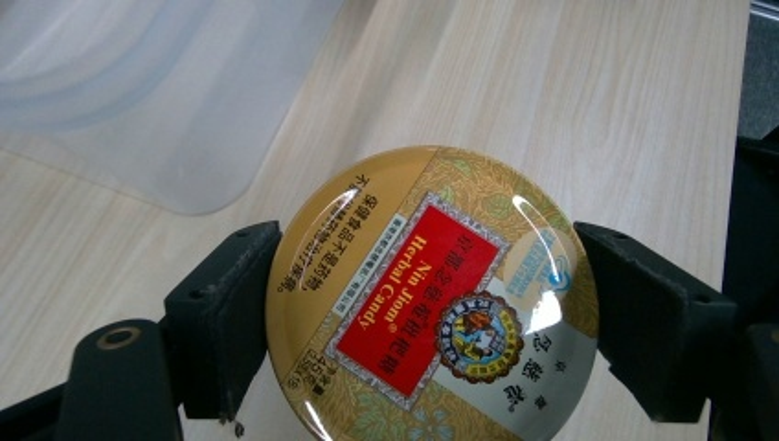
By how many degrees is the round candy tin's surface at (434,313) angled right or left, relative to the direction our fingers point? Right by 1°
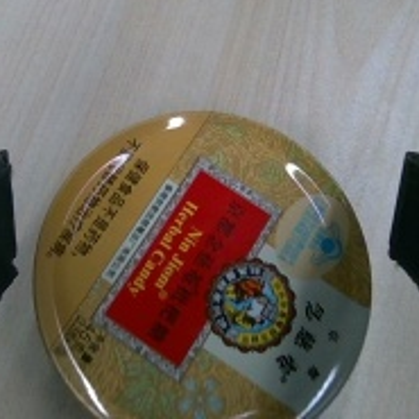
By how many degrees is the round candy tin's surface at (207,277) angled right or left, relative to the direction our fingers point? Right by 2°
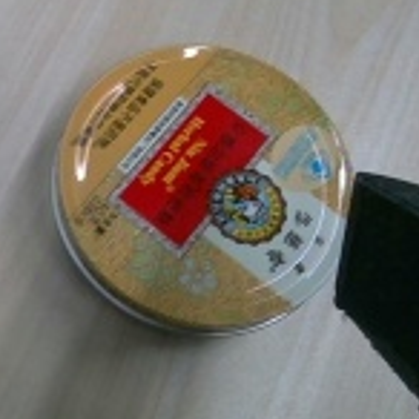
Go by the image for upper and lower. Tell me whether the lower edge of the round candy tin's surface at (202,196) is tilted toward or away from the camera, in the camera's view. Toward
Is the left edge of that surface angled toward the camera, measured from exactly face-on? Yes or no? Yes
